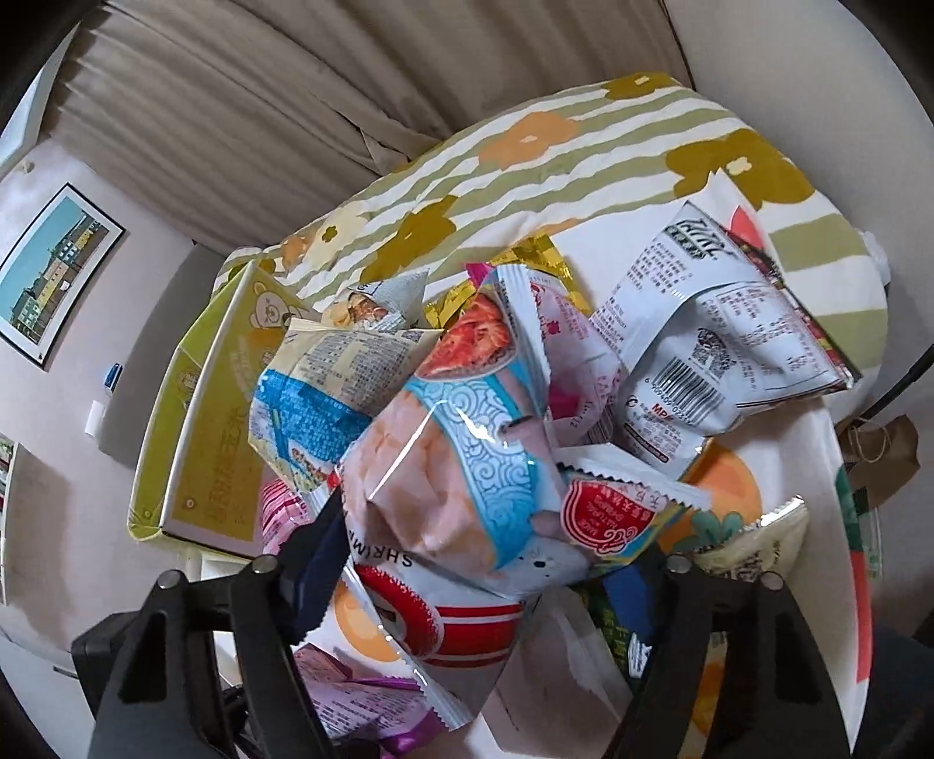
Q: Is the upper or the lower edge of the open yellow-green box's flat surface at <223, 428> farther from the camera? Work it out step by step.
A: Normal (right, down, forward): (0.90, -0.24, -0.35)
Result: Upper.
